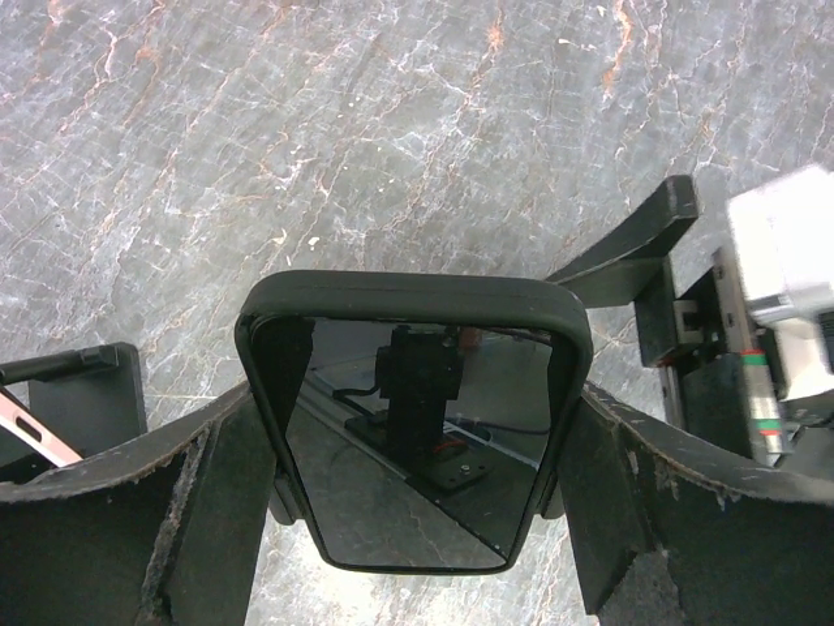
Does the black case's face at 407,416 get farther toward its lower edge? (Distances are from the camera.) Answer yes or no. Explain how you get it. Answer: Normal (right, down, forward): [-0.04, 0.63, -0.78]
Result: Yes.
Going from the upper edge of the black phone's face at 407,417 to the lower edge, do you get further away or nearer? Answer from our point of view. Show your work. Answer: Normal (right, down, forward): [-0.05, 0.63, -0.77]
Result: Further away.
